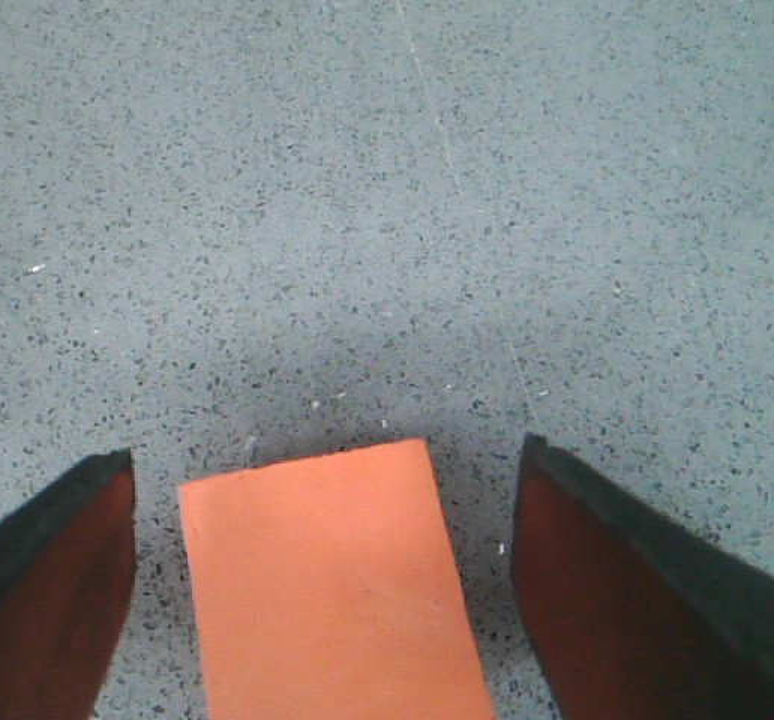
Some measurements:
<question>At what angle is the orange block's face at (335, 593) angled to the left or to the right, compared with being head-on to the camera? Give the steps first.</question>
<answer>Normal (right, down, forward): [0.15, -0.36, -0.92]
Result: 5° right</answer>
